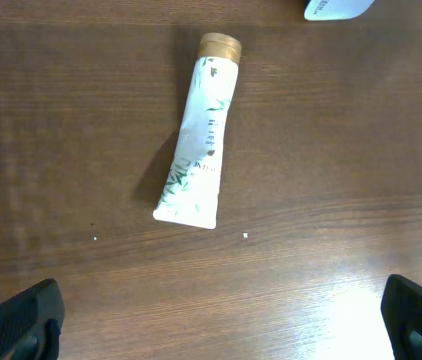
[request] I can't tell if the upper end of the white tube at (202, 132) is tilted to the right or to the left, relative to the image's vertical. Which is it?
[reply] right
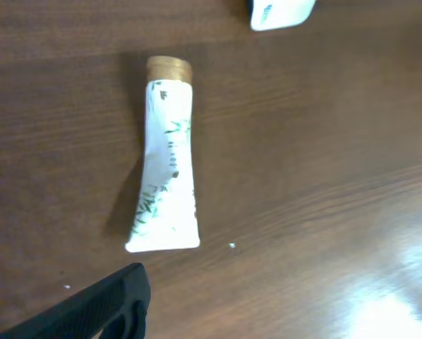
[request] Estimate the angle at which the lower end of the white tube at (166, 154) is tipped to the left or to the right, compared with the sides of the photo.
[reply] 0°
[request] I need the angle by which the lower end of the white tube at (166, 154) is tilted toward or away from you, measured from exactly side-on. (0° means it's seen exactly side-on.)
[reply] toward by 4°
